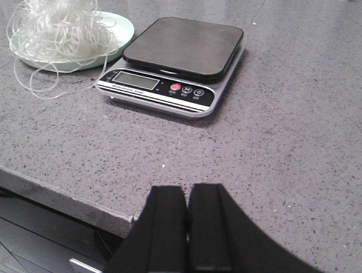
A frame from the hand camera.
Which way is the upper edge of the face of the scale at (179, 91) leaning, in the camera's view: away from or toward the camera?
away

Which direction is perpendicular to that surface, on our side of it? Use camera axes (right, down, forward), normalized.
x=-0.03, y=-0.61, z=-0.79

